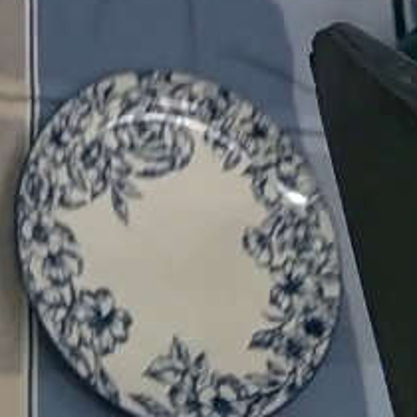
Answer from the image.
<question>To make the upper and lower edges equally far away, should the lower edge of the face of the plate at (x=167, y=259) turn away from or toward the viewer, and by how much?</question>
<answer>turn it 17° away from the viewer</answer>
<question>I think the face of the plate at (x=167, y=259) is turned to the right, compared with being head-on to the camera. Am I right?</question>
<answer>yes</answer>
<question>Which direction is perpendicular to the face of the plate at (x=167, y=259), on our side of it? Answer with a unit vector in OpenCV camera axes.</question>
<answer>(0.45, -0.32, -0.83)</answer>
